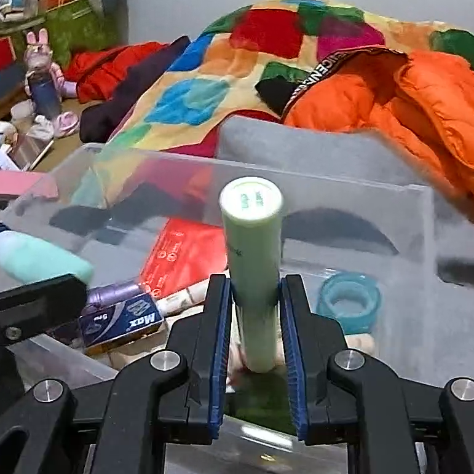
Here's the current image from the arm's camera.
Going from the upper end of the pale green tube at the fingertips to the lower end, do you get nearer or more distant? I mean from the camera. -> More distant.
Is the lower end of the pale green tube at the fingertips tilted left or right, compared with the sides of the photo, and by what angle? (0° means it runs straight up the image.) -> 3° right.
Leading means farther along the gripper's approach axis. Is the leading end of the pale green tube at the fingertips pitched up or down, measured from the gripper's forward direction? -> Down.
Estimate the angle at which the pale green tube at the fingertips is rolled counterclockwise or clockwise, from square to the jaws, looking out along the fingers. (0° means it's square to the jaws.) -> 3° counterclockwise.
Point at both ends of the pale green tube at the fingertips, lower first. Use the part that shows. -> x=261, y=372 and x=251, y=176
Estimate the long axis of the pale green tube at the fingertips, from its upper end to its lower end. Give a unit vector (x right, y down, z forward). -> [0.07, 0.67, 0.74]
